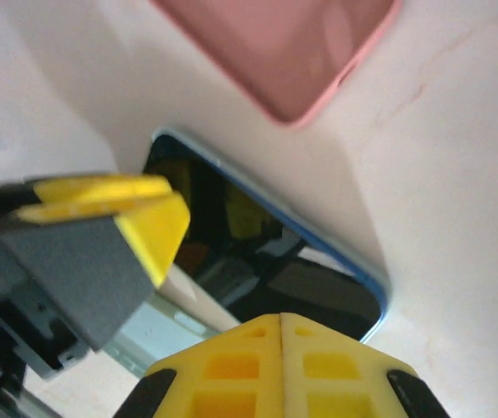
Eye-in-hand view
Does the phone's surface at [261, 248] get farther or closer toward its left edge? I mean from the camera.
Farther.

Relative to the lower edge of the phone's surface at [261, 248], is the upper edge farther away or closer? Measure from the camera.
Closer.

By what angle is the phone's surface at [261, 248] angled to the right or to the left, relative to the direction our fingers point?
26° left.

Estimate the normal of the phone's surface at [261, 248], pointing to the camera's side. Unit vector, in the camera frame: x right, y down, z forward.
[-0.51, 0.27, -0.81]

